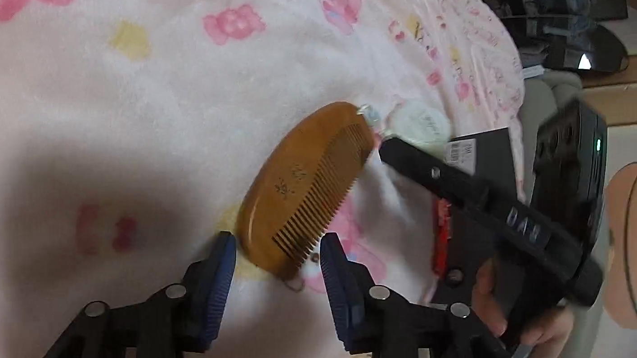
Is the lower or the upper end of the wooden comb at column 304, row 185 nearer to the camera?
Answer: Lower
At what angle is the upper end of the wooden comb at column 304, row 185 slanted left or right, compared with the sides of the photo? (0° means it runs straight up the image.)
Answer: 32 degrees right
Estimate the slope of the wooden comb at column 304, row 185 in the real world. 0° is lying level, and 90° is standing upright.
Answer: 1 degree
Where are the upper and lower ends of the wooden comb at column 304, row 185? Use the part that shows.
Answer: column 352, row 104 and column 254, row 264
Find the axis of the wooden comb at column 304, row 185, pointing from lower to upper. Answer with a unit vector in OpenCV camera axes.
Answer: x=0.43, y=-0.73, z=0.54
